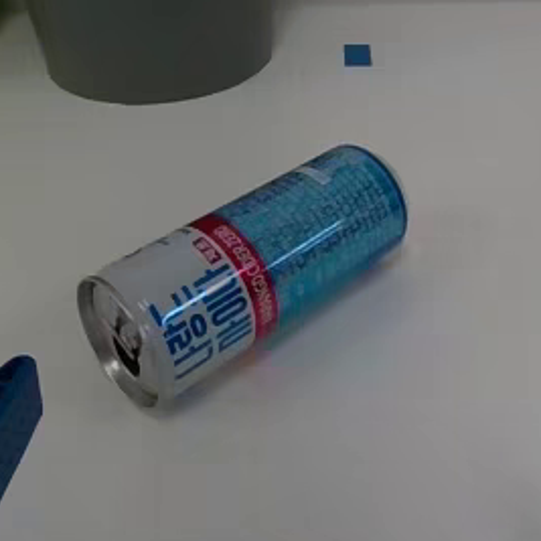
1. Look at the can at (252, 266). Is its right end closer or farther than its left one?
Farther
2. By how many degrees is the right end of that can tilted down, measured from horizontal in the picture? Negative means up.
-33
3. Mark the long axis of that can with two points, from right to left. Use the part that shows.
(395, 174) and (100, 363)
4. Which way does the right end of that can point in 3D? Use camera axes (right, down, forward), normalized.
[0.72, -0.47, 0.51]
